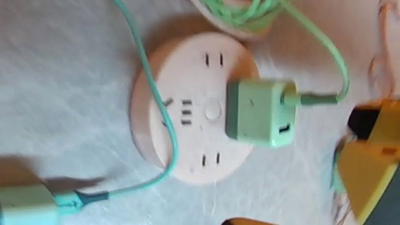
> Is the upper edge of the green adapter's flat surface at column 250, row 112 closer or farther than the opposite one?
closer
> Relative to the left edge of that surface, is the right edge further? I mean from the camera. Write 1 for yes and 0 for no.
0
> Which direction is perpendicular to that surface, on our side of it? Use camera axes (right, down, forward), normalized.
x=-0.74, y=0.10, z=-0.67
